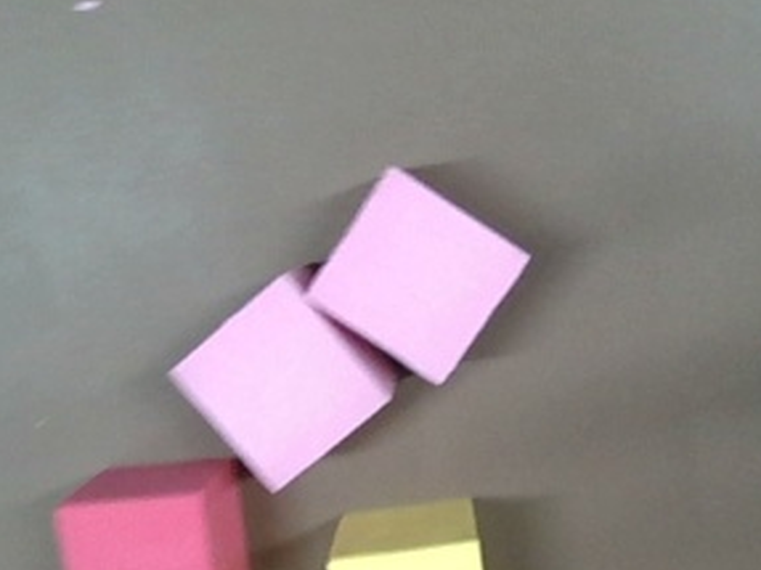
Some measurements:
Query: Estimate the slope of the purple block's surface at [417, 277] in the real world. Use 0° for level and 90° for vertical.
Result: 1 degree
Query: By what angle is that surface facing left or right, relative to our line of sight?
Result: 2 degrees left
